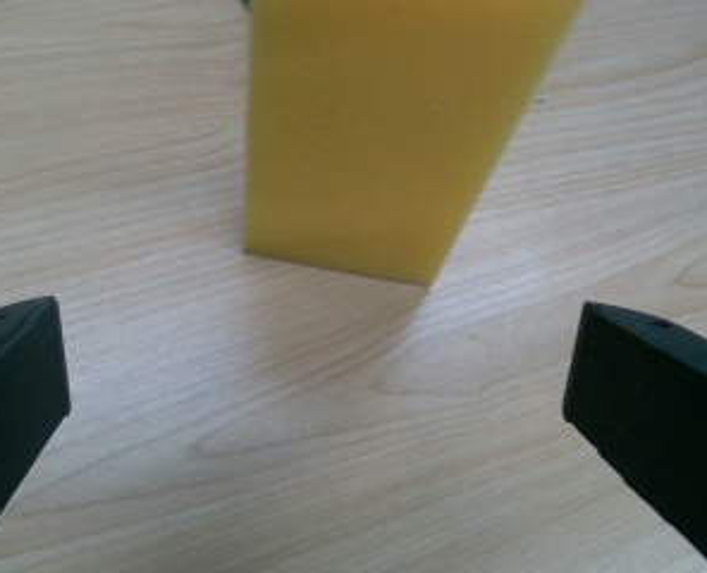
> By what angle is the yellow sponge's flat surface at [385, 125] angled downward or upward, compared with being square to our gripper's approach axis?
downward by 37°
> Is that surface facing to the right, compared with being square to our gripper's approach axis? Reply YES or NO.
NO
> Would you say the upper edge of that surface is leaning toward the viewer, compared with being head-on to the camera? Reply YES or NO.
YES
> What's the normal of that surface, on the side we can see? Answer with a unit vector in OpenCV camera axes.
x=-0.09, y=0.80, z=-0.60
